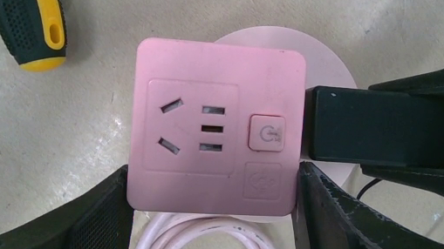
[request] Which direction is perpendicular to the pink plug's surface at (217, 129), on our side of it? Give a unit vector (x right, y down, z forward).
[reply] (0.05, 0.10, -0.99)
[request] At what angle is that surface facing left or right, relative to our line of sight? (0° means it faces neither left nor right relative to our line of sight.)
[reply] 2 deg right.
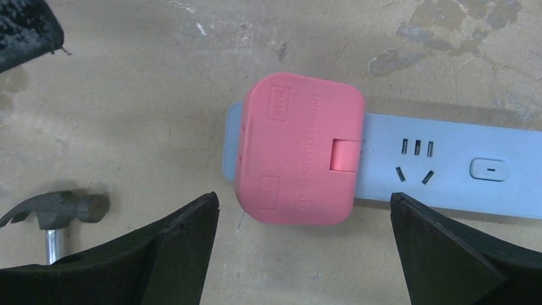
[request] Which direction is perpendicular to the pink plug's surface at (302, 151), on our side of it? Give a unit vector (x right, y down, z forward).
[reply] (0.24, 0.07, -0.97)
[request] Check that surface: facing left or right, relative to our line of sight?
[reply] Right.
